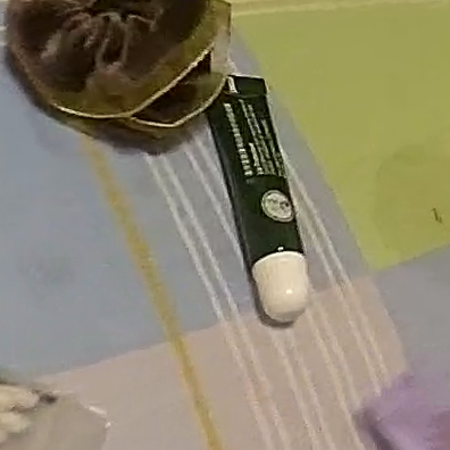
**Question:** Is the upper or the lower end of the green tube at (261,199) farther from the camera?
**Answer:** The upper end

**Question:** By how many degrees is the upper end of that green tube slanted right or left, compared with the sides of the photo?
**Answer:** Left by 13 deg

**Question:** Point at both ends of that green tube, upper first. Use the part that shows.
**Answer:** (228,74) and (286,325)

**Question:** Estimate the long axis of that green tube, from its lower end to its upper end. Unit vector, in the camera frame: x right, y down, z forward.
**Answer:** [-0.17, -0.84, 0.51]

